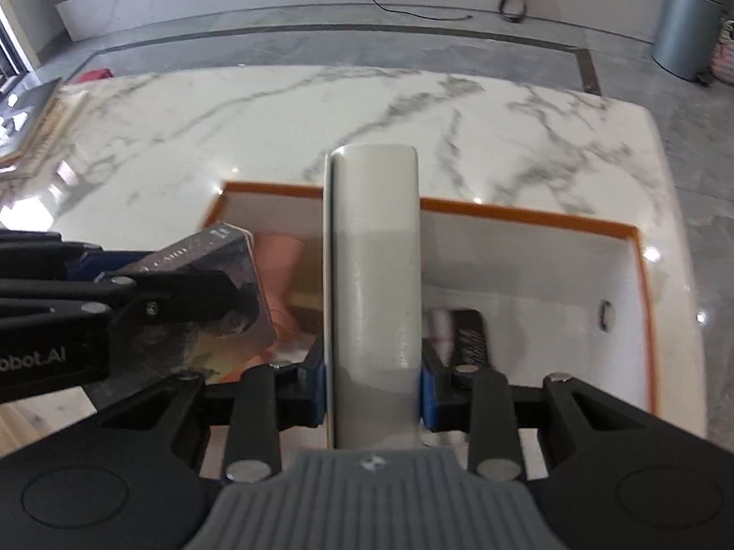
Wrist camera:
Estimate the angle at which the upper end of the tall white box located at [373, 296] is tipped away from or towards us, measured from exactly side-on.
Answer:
away by 1 deg
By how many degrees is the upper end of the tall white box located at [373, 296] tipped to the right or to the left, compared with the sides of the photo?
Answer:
left by 1 deg
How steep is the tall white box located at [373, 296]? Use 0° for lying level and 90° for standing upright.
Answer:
27 deg
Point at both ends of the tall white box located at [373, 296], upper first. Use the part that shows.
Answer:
[370, 143] and [375, 448]
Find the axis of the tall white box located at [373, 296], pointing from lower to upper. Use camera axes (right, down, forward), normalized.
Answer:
[-0.01, -1.00, 0.07]
